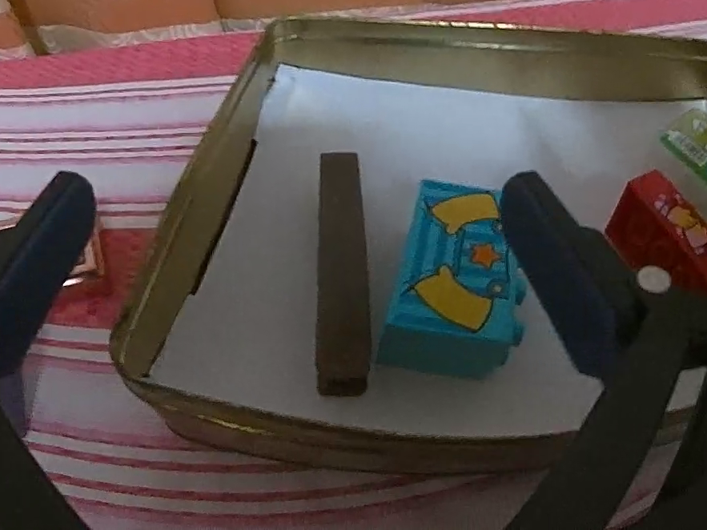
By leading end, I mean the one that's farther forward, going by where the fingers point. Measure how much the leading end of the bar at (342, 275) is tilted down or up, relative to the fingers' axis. 13 deg up
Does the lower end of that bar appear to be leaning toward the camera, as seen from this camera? yes
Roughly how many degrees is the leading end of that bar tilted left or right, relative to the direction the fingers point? 3 deg right
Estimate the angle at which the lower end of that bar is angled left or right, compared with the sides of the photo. 2 deg right
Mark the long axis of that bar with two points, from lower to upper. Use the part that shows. (345, 397) and (337, 153)
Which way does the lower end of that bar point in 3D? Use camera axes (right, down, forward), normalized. [0.05, 0.82, -0.58]
